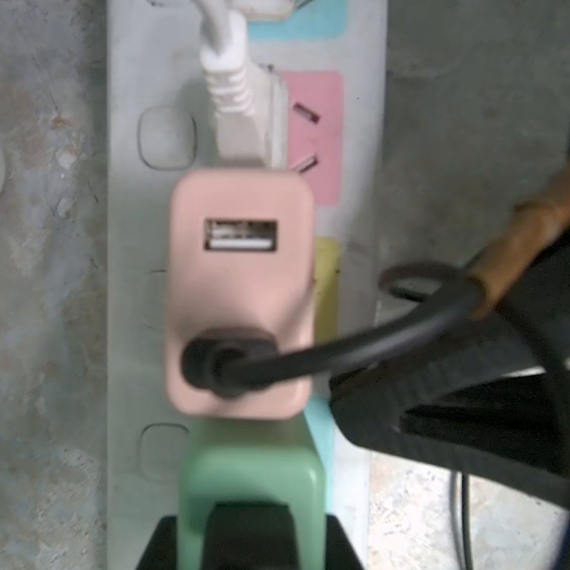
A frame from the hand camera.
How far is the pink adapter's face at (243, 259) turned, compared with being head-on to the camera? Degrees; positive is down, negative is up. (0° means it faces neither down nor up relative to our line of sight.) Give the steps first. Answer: Normal (right, down, forward): x=0.07, y=0.00, z=-1.00
Result: -4
